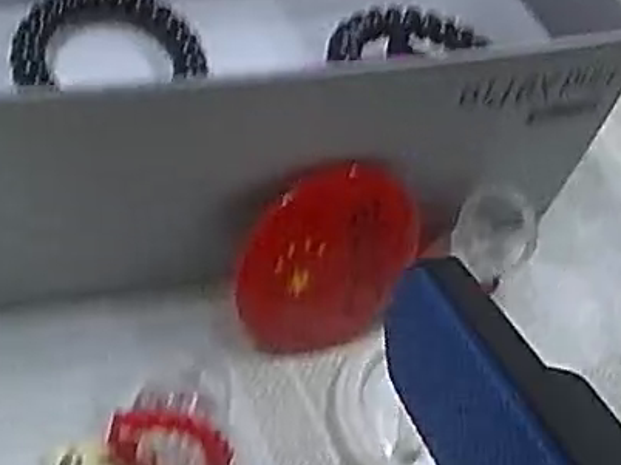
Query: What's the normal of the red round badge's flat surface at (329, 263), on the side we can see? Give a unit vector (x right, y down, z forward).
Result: x=0.46, y=0.41, z=-0.79
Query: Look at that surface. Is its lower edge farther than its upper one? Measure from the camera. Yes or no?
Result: Yes
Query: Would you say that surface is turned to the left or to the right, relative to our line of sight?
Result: Right
